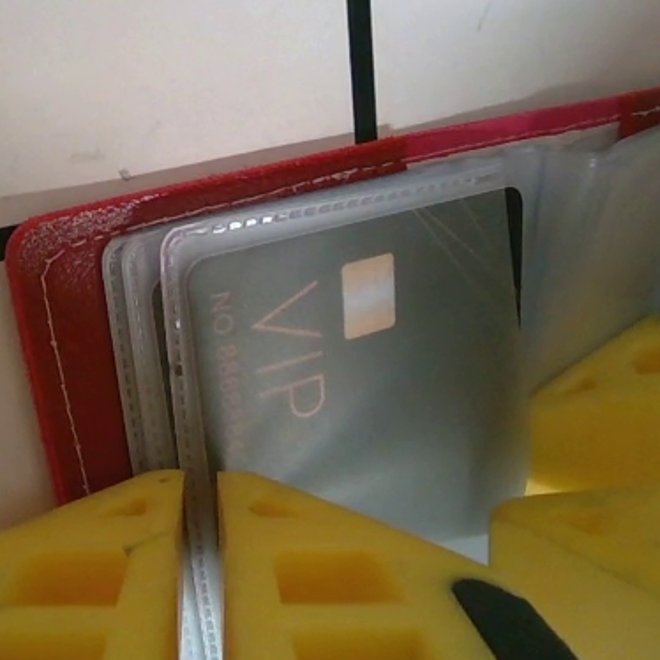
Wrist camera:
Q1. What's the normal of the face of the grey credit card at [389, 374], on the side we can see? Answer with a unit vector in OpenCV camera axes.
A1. x=0.55, y=0.27, z=-0.79

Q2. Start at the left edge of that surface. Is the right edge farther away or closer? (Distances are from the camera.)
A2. farther away

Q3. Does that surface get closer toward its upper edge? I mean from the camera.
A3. yes

